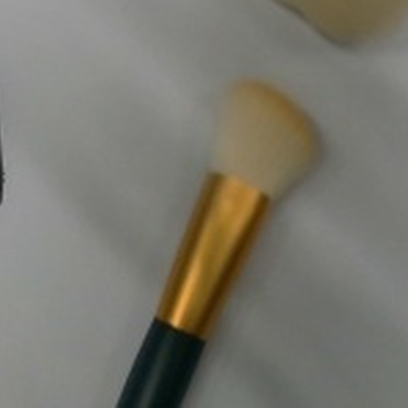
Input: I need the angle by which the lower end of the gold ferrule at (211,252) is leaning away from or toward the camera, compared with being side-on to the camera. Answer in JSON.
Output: {"direction": "toward", "degrees": 2}
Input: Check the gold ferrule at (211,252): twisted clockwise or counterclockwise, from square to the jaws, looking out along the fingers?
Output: Clockwise
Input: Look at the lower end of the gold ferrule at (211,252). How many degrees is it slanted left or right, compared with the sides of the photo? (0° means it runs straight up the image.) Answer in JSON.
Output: {"direction": "left", "degrees": 22}
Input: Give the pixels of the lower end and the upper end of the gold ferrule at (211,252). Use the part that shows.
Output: (181,329) and (240,180)
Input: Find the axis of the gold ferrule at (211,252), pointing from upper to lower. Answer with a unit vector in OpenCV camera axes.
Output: [-0.39, 0.92, -0.10]
